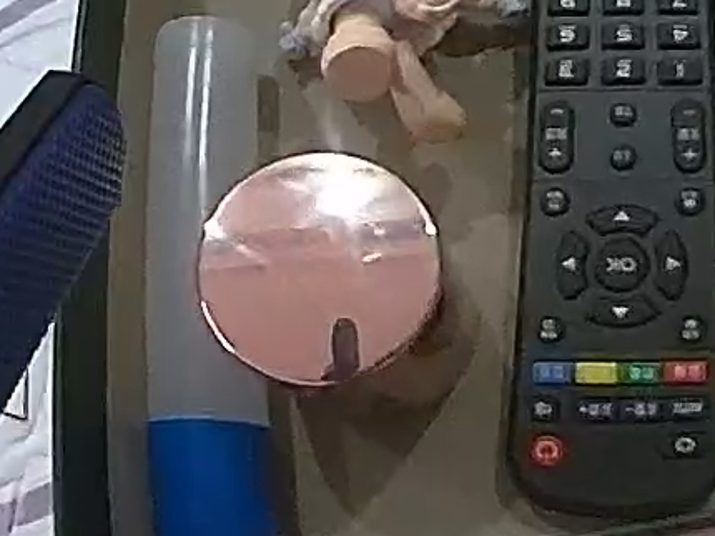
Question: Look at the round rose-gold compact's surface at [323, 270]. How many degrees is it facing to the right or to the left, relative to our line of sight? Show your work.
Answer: Normal (right, down, forward): x=-0.20, y=-0.25, z=-0.95
Result: 13° to the left

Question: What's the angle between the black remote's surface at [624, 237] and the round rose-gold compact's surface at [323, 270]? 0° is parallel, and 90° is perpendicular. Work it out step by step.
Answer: Normal (right, down, forward): x=-0.23, y=-0.22, z=-0.95
Other normal: x=-0.20, y=-0.25, z=-0.95
Result: 3°

